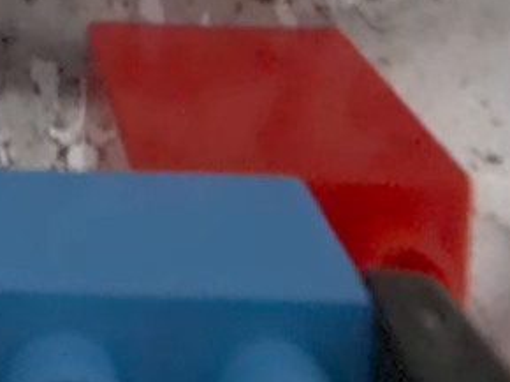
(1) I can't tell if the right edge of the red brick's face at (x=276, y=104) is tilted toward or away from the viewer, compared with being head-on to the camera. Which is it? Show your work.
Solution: Normal (right, down, forward): (0.09, -0.89, -0.44)
Result: away
